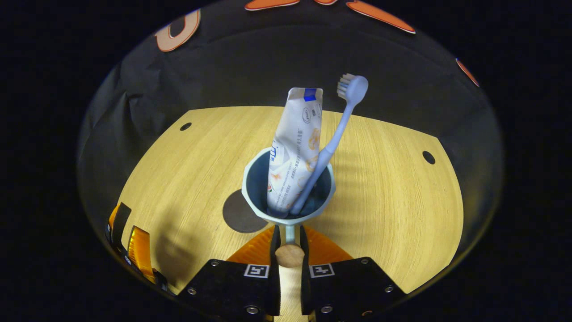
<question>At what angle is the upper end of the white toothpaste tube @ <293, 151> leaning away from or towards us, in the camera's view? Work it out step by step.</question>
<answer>Ends: upper <310, 86>; lower <276, 217>
Axis, lower to upper (right, down, forward): [0.19, -0.89, -0.41]
Result: 27° towards.</answer>
